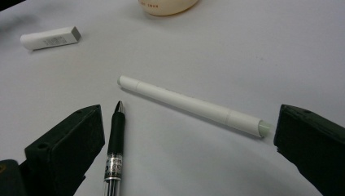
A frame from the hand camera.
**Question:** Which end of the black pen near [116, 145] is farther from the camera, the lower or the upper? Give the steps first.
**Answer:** Ends: lower [111, 195]; upper [120, 101]
Axis, upper to lower (right, down, forward): x=0.11, y=0.76, z=-0.64
Result: upper

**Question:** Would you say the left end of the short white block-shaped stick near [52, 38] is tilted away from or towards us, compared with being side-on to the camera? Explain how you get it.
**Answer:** Ends: left [21, 43]; right [80, 33]
Axis, right to left (right, down, forward): x=-0.99, y=0.11, z=0.12
Result: away

